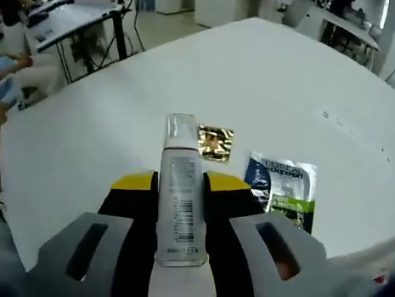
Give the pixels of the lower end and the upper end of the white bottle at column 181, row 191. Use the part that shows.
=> column 181, row 266 and column 180, row 114
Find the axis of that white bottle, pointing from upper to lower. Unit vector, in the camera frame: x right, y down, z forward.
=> x=0.07, y=0.79, z=-0.61
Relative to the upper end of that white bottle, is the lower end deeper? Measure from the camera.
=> no
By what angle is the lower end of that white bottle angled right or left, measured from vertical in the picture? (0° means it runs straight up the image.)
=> 0 degrees
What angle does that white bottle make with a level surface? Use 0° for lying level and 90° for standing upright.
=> 4 degrees
